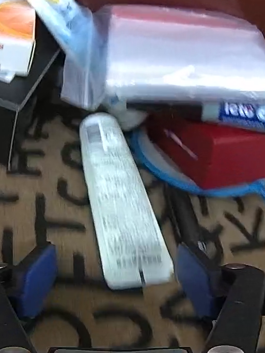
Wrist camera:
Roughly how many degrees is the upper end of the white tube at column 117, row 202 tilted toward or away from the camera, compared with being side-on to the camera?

away by 27 degrees

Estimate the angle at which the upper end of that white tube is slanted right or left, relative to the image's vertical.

left by 14 degrees

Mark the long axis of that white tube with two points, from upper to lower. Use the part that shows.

column 95, row 113 and column 139, row 290

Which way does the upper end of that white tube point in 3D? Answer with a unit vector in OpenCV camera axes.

(-0.24, -0.84, 0.48)

